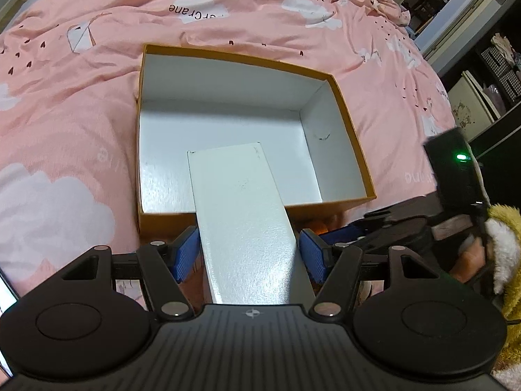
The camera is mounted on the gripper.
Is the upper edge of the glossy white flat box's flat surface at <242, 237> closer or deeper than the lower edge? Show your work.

Normal (right, down, forward): x=0.09, y=-0.55, z=-0.83
Result: Deeper

